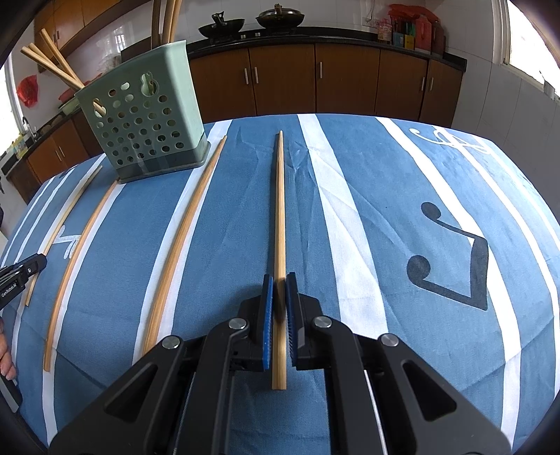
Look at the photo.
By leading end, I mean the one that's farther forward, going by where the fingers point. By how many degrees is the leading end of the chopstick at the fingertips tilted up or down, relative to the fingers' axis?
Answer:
up by 35°
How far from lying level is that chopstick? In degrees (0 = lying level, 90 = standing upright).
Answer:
0°
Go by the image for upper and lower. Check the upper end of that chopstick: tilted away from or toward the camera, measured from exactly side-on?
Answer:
away
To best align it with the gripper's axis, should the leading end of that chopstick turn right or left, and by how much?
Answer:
0°
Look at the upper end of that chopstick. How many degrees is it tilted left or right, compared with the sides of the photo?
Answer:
0°
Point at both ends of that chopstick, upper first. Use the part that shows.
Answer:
<280, 130> and <279, 389>
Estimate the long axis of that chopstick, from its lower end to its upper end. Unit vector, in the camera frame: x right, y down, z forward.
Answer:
[0.00, -0.77, 0.64]
